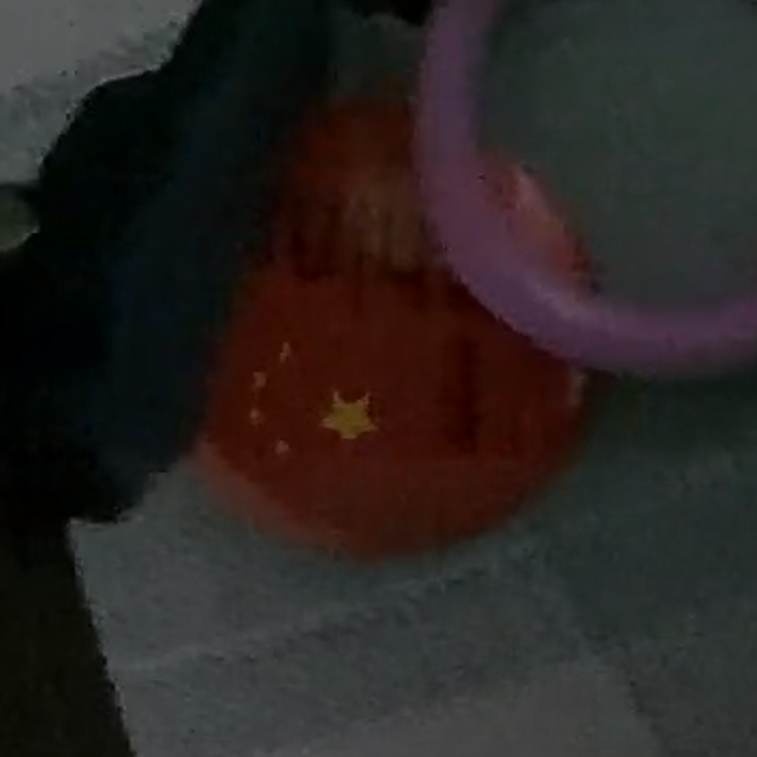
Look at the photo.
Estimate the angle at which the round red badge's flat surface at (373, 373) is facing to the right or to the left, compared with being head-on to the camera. Left by 10°
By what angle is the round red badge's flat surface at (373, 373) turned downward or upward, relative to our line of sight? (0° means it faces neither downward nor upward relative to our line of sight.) Down by 6°
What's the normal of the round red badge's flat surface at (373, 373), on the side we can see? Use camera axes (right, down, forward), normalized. x=-0.17, y=0.10, z=-0.98
